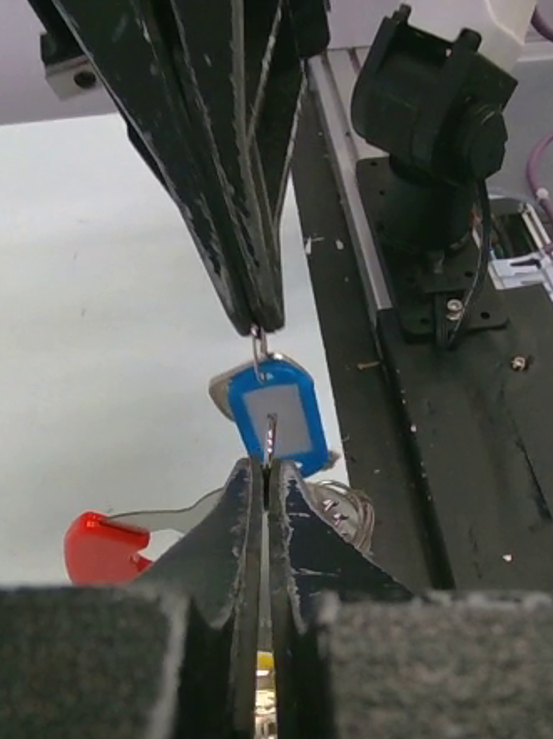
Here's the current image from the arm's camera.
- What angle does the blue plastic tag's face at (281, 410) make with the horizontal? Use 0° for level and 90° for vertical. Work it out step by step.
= Normal (right, down, forward): (0.02, 0.28, -0.96)
Up: (-0.06, -0.64, -0.76)
Result: 57 degrees.
